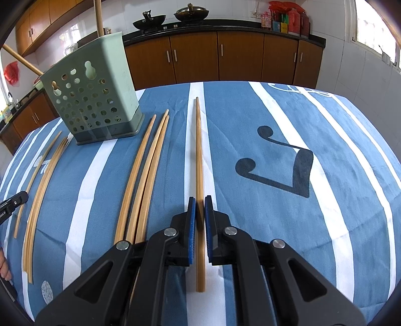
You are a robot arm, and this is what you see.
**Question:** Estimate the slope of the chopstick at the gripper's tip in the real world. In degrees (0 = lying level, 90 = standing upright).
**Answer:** 1°

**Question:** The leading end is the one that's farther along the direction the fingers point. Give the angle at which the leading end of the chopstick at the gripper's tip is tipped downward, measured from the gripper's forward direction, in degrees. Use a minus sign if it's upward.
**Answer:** -34

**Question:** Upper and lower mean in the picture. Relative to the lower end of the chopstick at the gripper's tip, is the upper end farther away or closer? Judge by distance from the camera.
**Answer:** Farther away

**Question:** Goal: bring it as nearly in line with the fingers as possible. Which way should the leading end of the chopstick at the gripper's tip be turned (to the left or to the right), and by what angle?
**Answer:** Turn it right by 1°

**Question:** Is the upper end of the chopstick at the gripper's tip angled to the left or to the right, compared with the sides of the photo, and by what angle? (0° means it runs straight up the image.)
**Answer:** Left by 1°

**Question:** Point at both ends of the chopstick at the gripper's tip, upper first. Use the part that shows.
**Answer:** (x=198, y=97) and (x=201, y=292)

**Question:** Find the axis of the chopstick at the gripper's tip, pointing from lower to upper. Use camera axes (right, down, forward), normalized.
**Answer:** x=-0.02, y=-0.76, z=0.65

